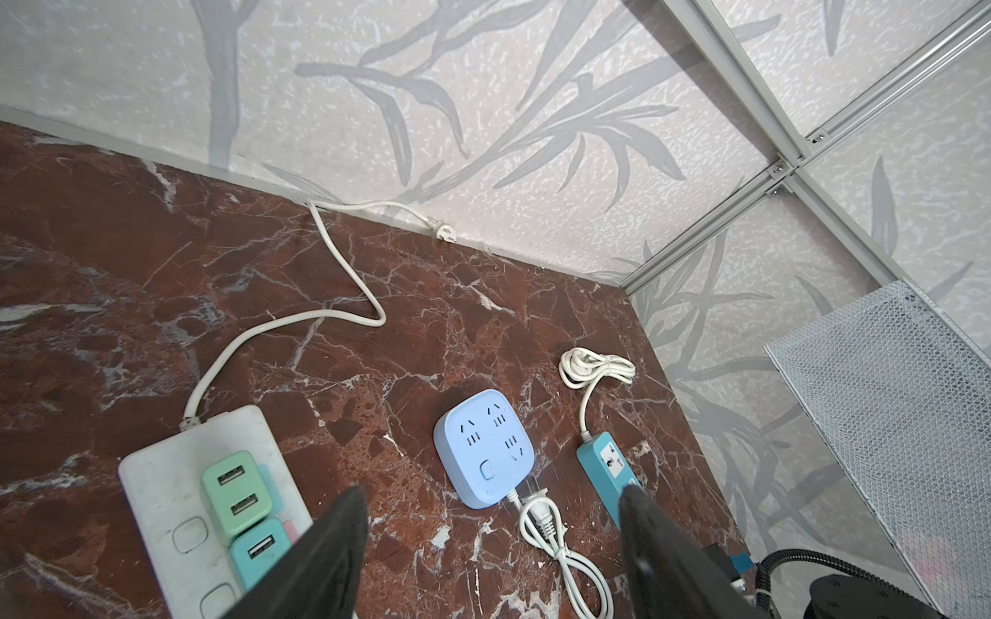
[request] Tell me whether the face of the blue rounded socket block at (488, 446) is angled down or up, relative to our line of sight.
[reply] up
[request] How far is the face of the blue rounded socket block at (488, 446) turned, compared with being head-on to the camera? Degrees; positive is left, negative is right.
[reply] -35
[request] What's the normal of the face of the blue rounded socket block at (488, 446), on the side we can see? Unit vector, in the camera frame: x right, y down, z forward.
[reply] [0.56, -0.52, -0.64]
